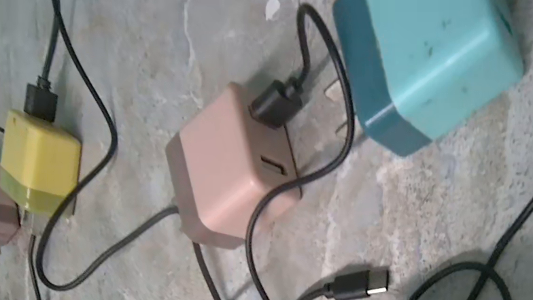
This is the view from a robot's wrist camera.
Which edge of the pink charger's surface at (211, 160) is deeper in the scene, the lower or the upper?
the upper edge
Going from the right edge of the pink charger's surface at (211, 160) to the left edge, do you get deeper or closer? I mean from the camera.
deeper
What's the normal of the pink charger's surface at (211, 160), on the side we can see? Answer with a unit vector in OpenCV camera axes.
[-0.69, -0.29, -0.66]
